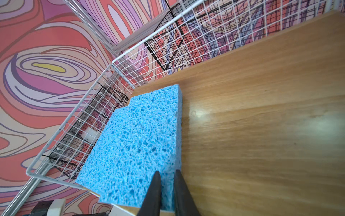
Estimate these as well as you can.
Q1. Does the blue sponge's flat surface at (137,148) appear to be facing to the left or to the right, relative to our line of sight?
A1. to the left

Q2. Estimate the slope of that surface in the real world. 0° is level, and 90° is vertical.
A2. 2°

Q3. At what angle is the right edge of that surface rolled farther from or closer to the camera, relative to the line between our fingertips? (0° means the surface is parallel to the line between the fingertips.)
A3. 31° closer to the camera

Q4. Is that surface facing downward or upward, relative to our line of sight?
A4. upward

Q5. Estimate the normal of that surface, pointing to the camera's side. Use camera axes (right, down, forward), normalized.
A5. (-0.48, -0.58, -0.66)

